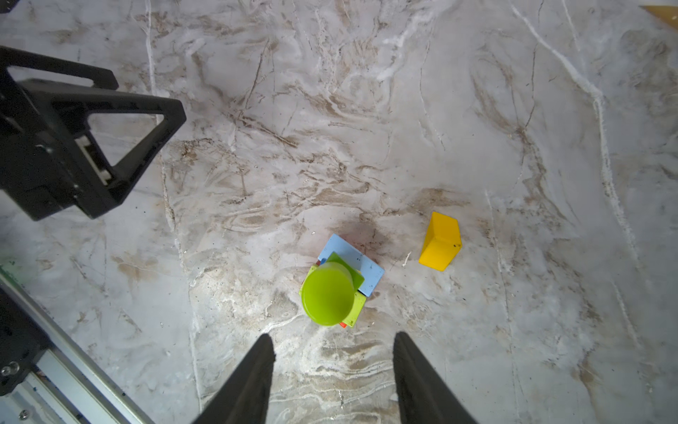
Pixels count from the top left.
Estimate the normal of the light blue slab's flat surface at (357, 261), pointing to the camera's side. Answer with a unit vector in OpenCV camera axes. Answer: (-0.04, -0.10, -0.99)
